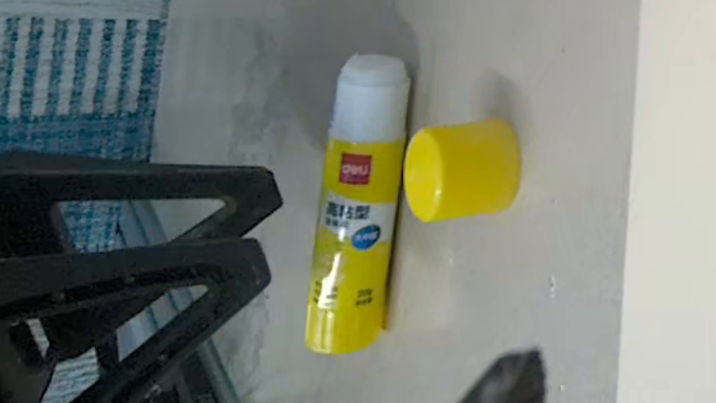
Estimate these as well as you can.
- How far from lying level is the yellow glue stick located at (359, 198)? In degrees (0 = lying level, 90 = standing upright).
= 2 degrees
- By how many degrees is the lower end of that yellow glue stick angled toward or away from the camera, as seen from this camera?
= 17 degrees away from the camera
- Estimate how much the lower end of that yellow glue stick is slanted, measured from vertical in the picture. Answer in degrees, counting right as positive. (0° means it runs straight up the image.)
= -7
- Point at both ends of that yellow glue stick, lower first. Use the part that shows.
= (339, 355) and (378, 55)
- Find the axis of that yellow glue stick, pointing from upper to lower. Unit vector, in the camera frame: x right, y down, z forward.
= x=-0.06, y=0.96, z=0.28
